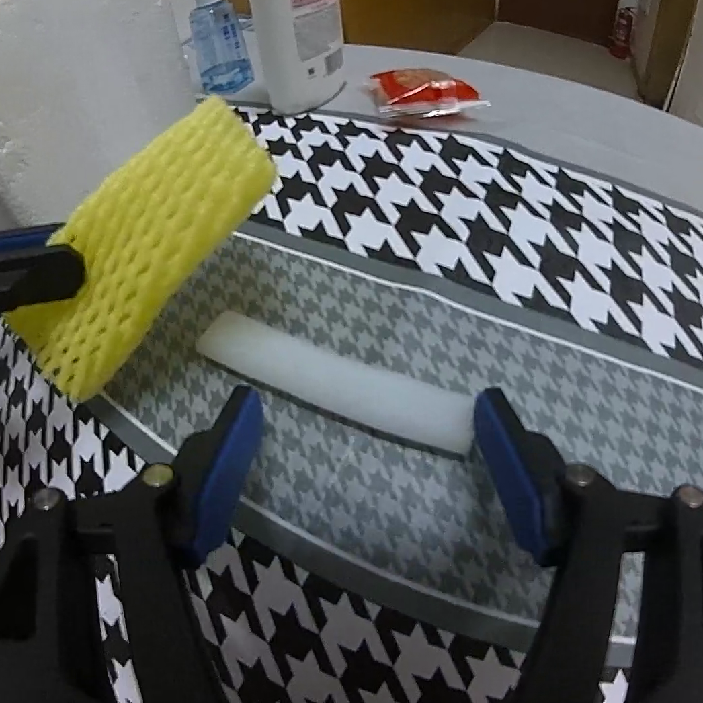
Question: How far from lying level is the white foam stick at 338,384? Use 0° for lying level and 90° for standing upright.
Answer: 1°

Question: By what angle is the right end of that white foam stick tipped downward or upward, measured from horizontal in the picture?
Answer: down by 22°

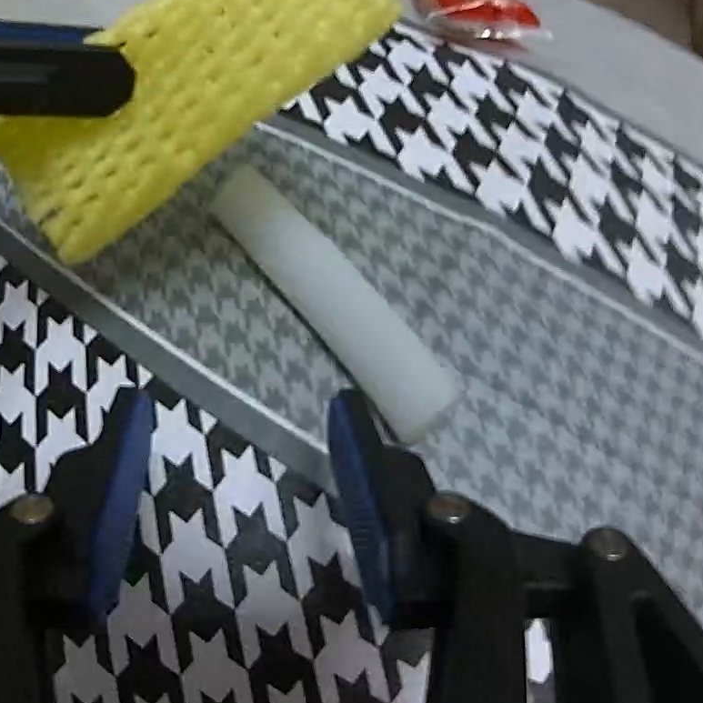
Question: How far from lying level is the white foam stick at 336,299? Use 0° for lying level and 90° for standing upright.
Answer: 2°

